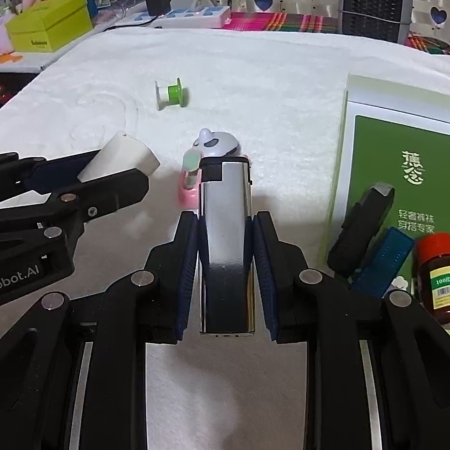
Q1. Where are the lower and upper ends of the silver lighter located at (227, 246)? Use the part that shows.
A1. (228, 335) and (225, 156)

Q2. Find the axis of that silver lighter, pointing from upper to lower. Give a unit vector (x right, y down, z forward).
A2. x=0.02, y=0.98, z=-0.22

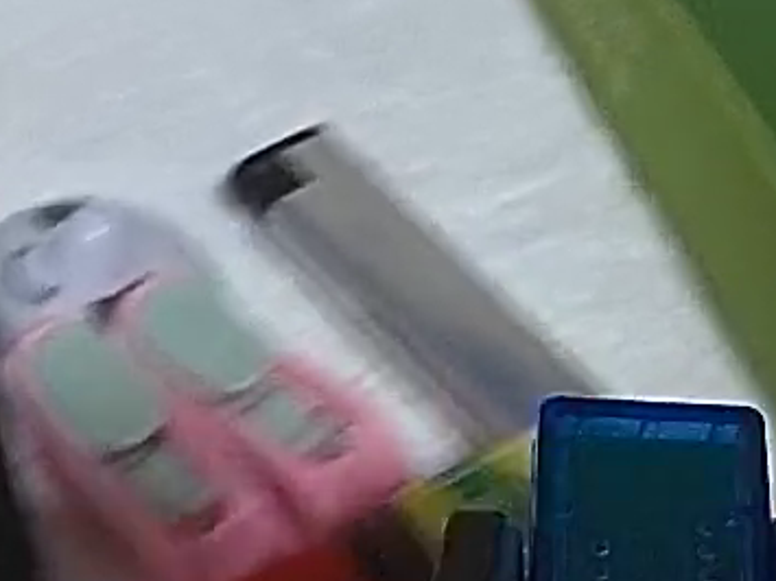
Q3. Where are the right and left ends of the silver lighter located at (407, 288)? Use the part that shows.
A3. (556, 435) and (261, 139)

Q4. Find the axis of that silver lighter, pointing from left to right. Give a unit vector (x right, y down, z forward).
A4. x=0.63, y=0.63, z=-0.45

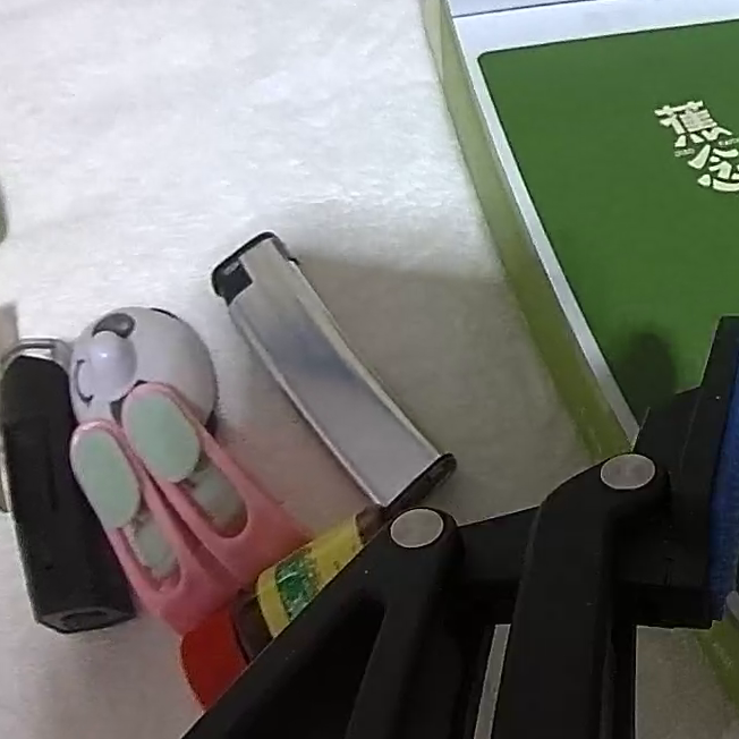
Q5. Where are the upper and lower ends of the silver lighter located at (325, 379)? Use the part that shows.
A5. (238, 248) and (424, 499)

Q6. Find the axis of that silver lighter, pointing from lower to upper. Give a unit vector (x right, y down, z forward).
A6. x=-0.58, y=-0.68, z=0.46

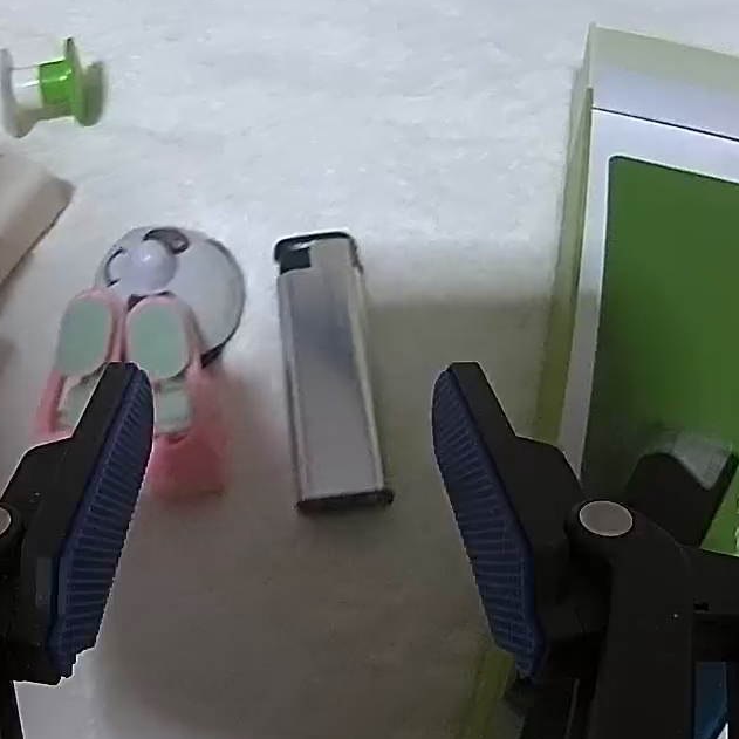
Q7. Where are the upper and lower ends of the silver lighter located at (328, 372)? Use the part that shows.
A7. (312, 233) and (342, 510)

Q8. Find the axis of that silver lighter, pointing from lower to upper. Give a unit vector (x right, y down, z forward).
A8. x=-0.13, y=-0.88, z=0.47

